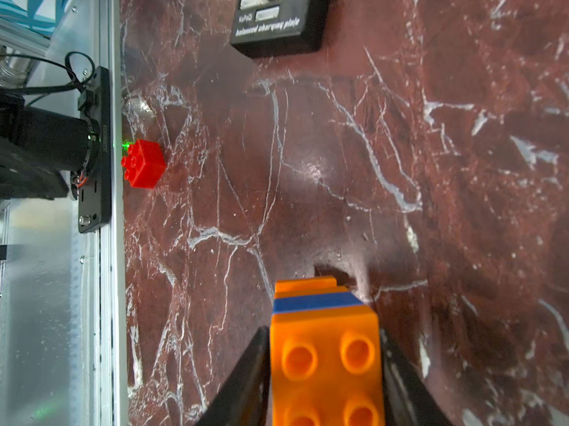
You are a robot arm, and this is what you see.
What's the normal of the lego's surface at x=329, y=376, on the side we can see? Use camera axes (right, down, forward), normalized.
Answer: (-0.12, -0.08, -0.99)
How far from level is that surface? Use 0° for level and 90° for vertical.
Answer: 33 deg
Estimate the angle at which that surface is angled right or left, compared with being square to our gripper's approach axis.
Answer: Right by 1 deg
